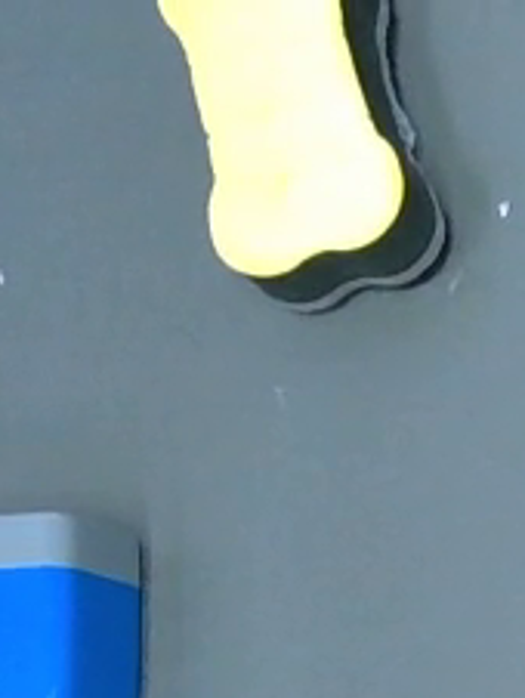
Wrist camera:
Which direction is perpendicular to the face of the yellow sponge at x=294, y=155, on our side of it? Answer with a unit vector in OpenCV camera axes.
[-0.53, -0.34, -0.78]
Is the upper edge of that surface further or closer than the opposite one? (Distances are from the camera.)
Further.
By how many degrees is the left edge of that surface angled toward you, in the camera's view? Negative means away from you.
-33
